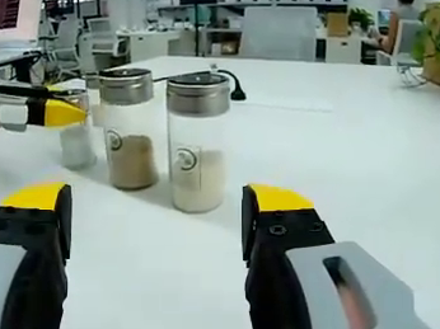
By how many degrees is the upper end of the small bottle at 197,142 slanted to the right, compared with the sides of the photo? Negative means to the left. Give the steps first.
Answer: Ends: upper 196,73; lower 195,211
Result: 1
